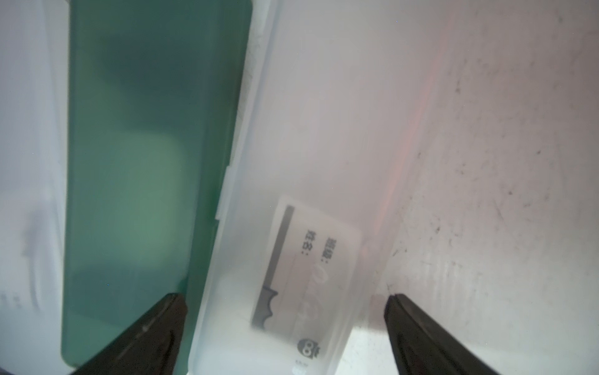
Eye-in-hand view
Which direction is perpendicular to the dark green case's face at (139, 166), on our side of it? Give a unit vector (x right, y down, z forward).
x=-0.11, y=0.12, z=-0.99
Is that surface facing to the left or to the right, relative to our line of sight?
Left
